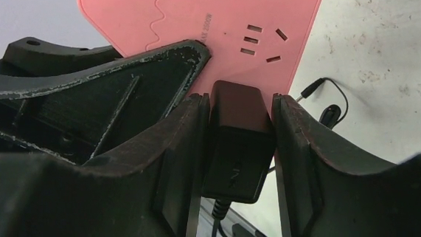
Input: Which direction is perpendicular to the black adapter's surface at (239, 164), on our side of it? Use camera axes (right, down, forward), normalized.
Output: x=-0.02, y=0.45, z=-0.89
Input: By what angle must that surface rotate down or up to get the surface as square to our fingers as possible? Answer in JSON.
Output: {"turn": "down", "degrees": 34}
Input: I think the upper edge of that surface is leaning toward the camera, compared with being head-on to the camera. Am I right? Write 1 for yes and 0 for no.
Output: 1
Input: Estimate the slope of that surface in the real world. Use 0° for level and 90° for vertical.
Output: 65 degrees
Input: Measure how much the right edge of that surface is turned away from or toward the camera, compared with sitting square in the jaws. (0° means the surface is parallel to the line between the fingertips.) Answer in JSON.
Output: {"direction": "away", "degrees": 5}
